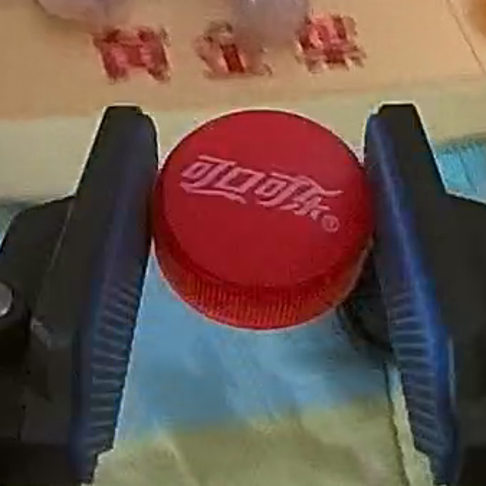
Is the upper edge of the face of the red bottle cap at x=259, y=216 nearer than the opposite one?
nope
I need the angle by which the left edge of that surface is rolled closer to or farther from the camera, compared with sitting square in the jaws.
closer by 3 degrees
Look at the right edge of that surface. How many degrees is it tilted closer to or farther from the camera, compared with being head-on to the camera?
farther by 4 degrees
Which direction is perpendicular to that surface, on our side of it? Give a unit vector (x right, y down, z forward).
x=0.05, y=-0.45, z=-0.89
